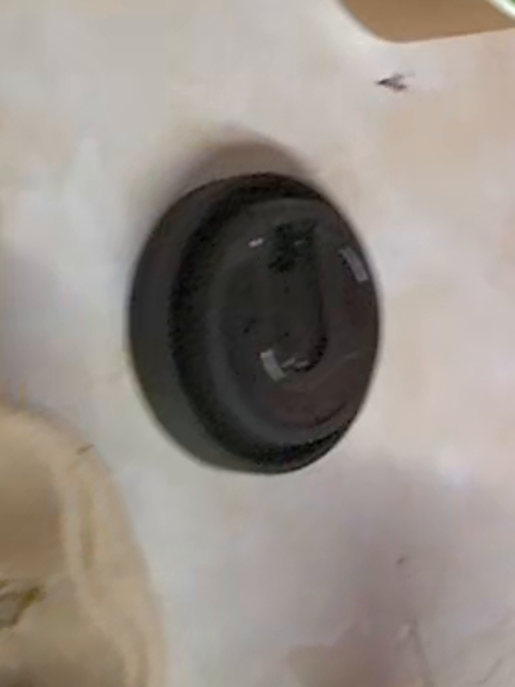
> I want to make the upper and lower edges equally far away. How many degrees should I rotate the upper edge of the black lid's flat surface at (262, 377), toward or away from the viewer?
turn it away from the viewer by 3°
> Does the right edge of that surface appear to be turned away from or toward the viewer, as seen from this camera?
away
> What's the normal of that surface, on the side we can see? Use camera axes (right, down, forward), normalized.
[0.60, 0.03, -0.80]
